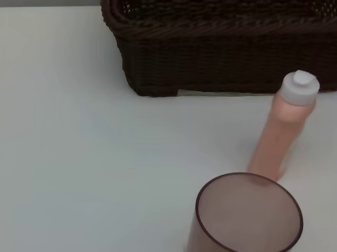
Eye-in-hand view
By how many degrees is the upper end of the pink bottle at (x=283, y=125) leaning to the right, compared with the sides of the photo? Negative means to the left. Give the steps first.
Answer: Ends: upper (x=307, y=72); lower (x=260, y=176)
Result: 24
